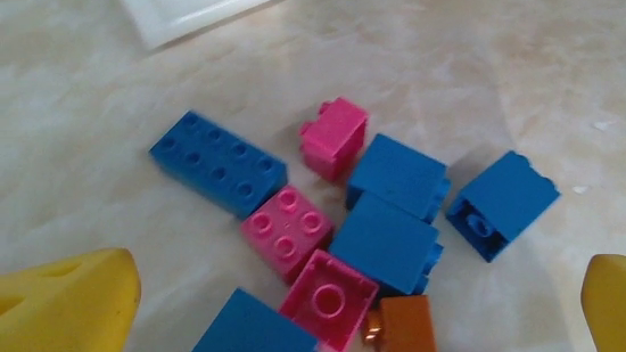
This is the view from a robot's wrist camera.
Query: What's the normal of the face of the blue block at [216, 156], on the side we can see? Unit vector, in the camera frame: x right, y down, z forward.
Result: (-0.04, -0.44, -0.90)
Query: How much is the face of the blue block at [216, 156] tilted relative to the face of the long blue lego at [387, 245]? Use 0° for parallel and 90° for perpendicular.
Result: 1 deg
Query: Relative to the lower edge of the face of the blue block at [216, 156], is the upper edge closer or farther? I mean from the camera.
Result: farther
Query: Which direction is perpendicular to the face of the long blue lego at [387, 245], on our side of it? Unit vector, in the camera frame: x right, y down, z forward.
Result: (-0.02, -0.46, -0.89)
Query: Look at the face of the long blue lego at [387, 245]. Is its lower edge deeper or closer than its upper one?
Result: closer
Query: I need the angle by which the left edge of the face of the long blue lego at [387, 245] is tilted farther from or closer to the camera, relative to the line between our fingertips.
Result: 3 deg closer to the camera
